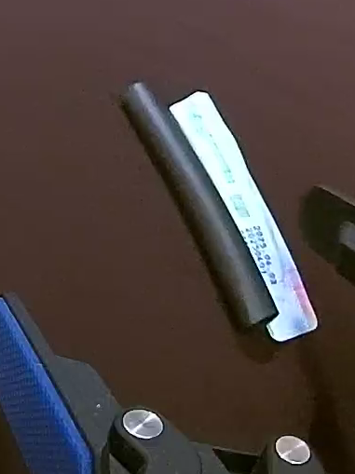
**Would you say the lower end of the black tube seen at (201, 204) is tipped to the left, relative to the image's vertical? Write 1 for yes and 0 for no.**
0

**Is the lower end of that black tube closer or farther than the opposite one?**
closer

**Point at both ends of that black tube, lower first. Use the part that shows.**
(260, 327) and (131, 86)

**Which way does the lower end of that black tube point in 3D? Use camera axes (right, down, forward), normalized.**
(0.43, 0.80, -0.42)

